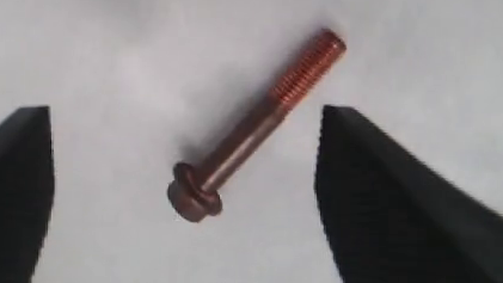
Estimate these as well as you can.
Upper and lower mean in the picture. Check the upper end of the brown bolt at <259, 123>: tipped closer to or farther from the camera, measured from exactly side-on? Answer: closer to the camera
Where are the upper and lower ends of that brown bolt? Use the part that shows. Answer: <338, 37> and <178, 213>
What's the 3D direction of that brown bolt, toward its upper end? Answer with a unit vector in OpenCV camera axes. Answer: x=0.65, y=-0.70, z=-0.31
